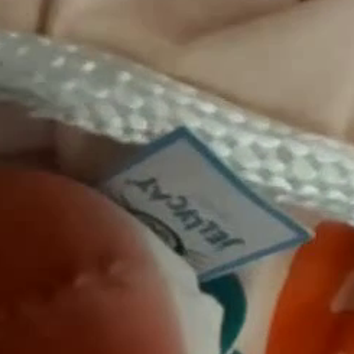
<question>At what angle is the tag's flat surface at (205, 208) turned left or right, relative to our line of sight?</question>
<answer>6 deg left</answer>
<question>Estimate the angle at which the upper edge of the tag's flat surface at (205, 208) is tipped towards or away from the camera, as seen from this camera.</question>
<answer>44 deg towards the camera</answer>
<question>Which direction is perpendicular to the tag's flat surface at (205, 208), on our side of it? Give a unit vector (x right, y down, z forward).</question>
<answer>(-0.09, 0.67, -0.73)</answer>
